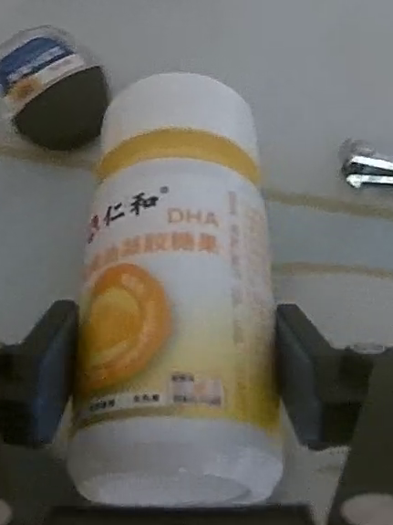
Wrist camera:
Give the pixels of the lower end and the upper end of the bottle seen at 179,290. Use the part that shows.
183,505 and 176,73

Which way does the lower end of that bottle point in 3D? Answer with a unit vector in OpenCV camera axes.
x=0.03, y=0.83, z=-0.56

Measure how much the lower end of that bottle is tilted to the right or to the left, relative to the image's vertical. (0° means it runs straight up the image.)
1 degree to the right

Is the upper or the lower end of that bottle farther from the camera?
The upper end

